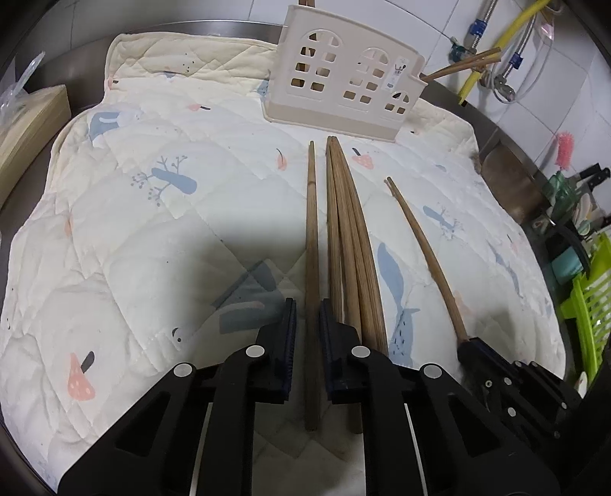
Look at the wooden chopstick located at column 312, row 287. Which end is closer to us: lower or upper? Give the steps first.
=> Ends: lower column 311, row 430; upper column 311, row 141
Axis, upper to lower (right, down, forward): x=-0.01, y=0.82, z=-0.58
Result: The lower end
